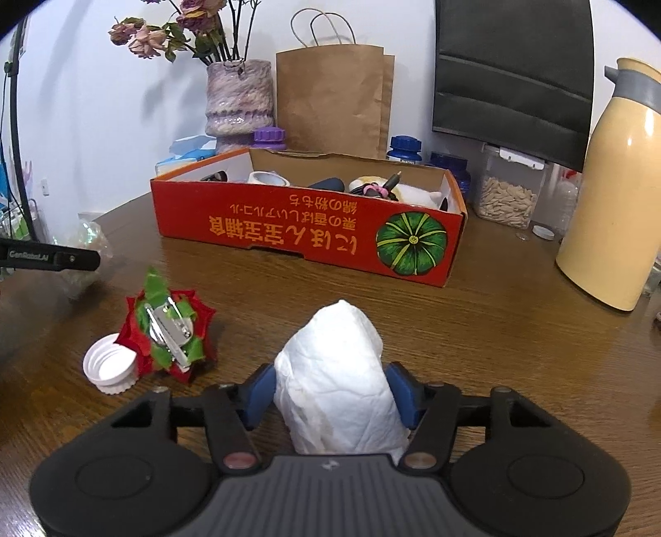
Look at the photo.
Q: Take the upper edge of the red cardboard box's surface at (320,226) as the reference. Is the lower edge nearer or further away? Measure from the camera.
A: further away
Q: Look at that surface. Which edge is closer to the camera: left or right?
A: right
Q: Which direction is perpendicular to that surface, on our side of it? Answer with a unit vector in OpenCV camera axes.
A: (-0.29, 0.51, -0.81)
